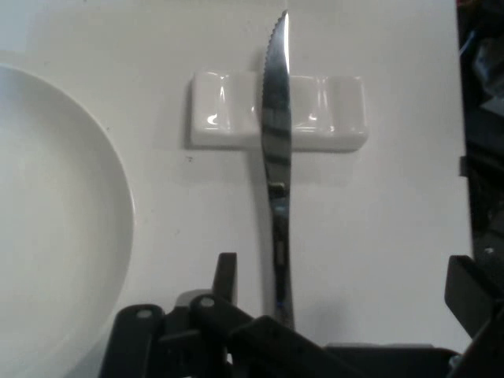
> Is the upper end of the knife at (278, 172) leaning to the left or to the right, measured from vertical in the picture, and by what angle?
2 degrees left.
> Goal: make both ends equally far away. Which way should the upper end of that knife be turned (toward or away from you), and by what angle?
Turn it 5 degrees toward me.
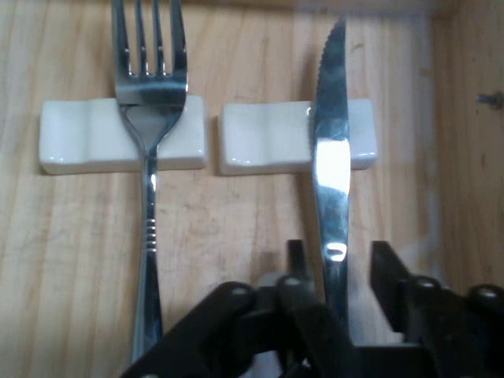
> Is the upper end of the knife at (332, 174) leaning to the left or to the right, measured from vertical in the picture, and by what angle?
1 degree left.
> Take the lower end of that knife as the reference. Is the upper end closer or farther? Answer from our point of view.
Farther.
